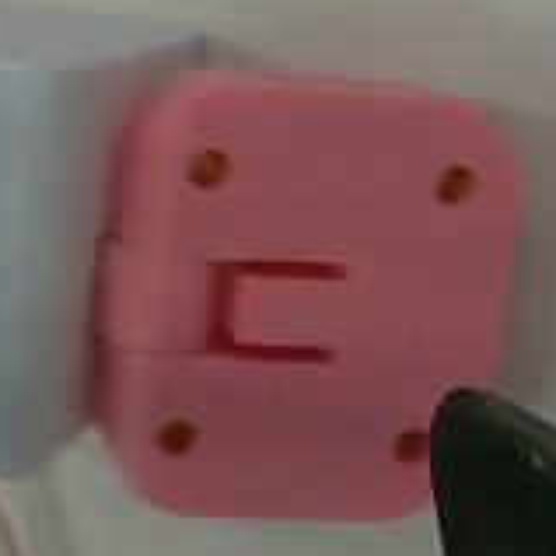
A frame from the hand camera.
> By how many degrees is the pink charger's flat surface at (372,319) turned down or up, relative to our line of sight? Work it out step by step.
Normal (right, down, forward): [0.26, 0.23, -0.94]
Result: 16° down
